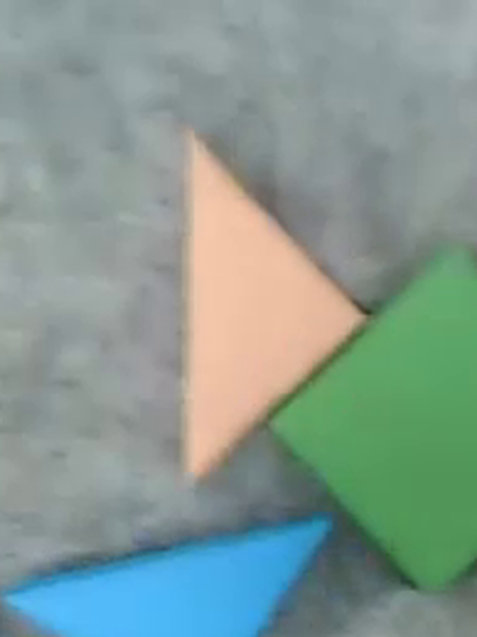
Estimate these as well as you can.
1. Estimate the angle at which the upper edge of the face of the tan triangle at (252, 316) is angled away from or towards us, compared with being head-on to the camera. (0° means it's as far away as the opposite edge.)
Away from us by 3°.
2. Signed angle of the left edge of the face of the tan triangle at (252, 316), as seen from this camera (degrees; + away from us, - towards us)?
2
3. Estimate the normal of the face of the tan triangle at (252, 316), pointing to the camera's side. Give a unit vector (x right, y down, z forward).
[-0.04, -0.04, -1.00]
